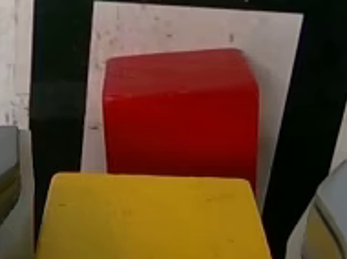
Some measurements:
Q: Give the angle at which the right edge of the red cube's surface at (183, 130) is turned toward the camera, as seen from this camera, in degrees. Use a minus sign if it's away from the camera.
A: -1
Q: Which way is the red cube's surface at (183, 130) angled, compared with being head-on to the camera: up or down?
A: down
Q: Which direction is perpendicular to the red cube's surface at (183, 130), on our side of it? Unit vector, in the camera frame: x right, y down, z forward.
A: (0.01, 0.30, -0.95)
